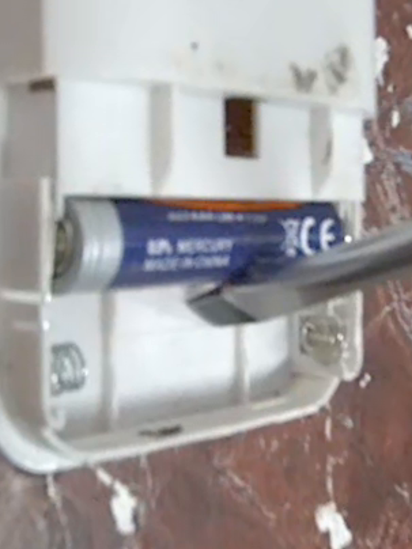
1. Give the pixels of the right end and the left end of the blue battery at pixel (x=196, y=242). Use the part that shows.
(x=348, y=229) and (x=47, y=255)
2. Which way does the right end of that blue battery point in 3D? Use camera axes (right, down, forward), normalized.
x=0.73, y=-0.08, z=0.68
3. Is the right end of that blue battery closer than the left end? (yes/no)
No
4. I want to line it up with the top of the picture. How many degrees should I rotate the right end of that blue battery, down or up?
Turn it down by 5 degrees
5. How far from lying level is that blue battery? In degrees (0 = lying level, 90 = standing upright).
3 degrees
